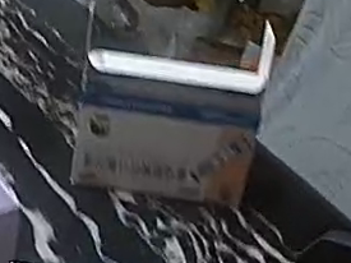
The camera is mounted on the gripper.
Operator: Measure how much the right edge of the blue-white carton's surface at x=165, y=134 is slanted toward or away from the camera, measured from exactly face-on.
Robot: away by 1°
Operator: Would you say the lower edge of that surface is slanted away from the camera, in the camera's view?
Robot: yep
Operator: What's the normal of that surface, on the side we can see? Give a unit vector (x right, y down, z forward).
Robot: [0.02, 0.48, -0.88]
